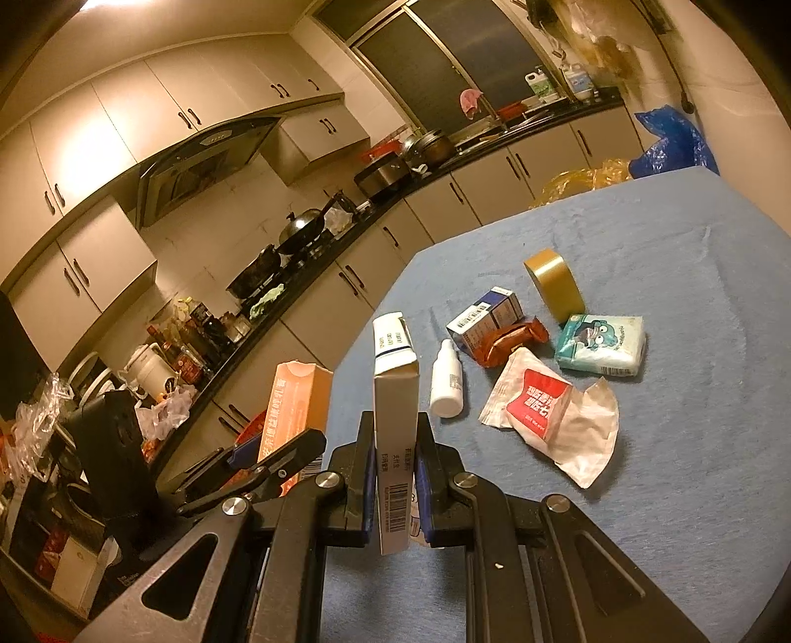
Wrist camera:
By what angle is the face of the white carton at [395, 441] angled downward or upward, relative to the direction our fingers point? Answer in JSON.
{"direction": "down", "degrees": 6}
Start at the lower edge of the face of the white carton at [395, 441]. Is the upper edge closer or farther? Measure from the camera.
closer
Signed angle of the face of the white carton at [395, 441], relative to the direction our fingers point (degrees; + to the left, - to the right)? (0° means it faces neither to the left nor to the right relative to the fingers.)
-6
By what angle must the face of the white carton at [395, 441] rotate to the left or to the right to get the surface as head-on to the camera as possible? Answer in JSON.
{"turn": "left", "degrees": 8}
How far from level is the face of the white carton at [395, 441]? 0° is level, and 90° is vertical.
84°
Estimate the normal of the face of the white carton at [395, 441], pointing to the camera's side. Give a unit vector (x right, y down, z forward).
[0.12, 0.29, -0.95]
